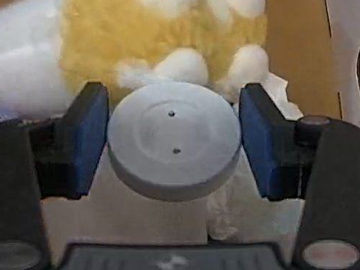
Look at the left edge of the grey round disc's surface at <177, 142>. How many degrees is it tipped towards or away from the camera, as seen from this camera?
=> 2 degrees towards
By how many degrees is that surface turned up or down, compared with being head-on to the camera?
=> 21 degrees up
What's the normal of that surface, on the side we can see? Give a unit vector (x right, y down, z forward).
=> x=0.03, y=-0.38, z=-0.93
